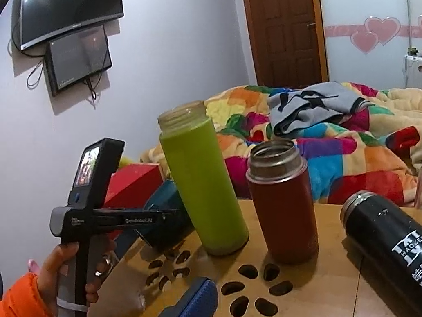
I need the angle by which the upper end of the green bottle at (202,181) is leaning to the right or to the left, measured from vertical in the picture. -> To the left by 21 degrees
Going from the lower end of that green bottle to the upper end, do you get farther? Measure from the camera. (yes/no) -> No
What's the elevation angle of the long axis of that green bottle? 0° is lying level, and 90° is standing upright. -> 88 degrees
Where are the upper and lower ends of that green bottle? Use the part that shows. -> (178,106) and (233,253)
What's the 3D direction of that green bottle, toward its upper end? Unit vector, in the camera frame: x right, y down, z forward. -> [-0.32, -0.89, -0.32]
